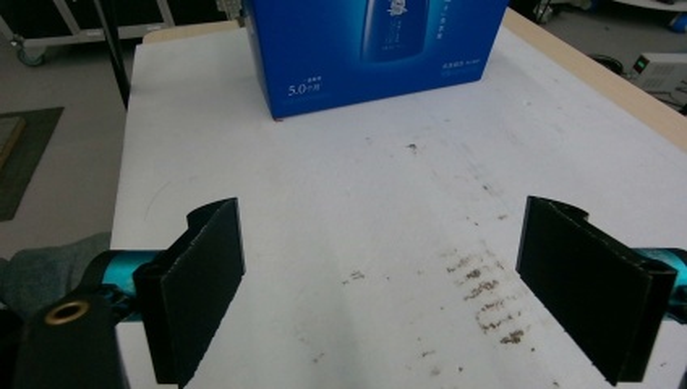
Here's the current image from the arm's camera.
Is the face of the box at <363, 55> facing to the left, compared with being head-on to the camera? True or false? false
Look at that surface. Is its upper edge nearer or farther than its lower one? nearer
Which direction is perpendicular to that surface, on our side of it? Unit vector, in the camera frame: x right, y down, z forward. (0.32, 0.72, -0.61)
